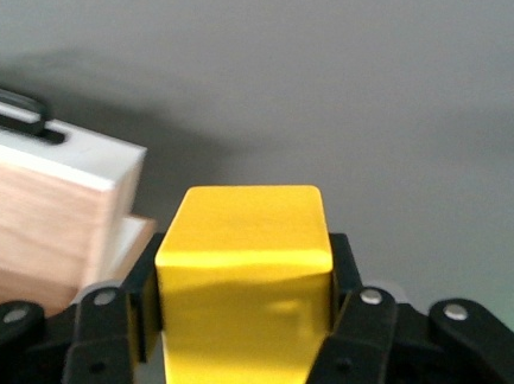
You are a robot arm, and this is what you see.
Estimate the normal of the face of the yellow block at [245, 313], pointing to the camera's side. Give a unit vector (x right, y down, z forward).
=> [-0.07, 0.40, -0.91]
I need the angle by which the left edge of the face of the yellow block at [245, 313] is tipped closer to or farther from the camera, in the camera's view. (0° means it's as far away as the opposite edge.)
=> 6 degrees farther.
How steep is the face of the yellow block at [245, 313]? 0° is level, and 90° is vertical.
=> 5 degrees.
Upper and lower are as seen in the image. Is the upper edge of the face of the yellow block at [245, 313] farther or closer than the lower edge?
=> Closer.
